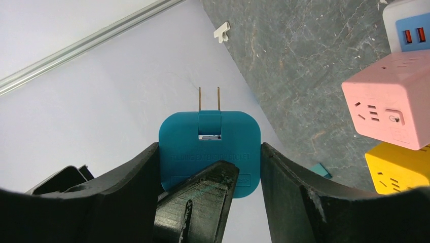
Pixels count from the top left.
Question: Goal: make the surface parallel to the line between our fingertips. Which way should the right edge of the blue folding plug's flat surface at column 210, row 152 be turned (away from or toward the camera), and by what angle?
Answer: turn it toward the camera by 1°

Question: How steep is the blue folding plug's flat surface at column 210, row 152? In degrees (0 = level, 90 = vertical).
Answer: 83°

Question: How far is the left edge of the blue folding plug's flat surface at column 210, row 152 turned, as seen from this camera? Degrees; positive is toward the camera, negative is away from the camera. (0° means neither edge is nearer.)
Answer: 0

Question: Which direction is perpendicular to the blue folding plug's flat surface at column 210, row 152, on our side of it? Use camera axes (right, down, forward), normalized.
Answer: x=0.02, y=0.05, z=-1.00

